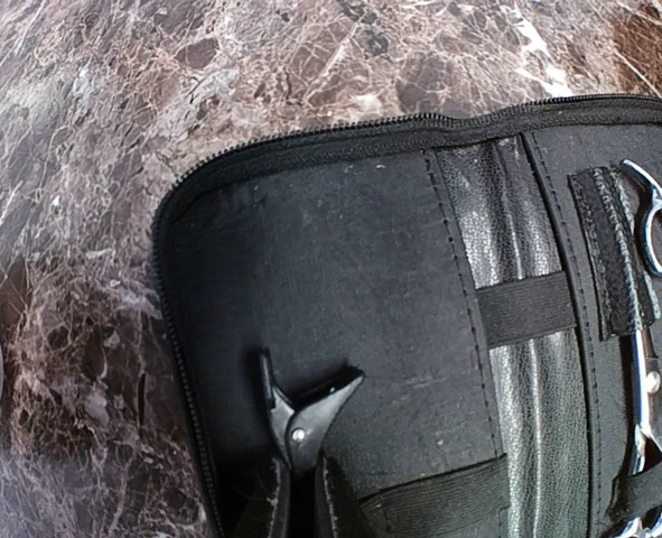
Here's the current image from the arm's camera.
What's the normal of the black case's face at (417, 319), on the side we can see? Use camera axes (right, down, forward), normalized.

(-0.01, -0.14, -0.99)

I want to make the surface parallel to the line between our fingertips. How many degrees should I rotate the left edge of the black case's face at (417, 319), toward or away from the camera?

turn it toward the camera by 5°

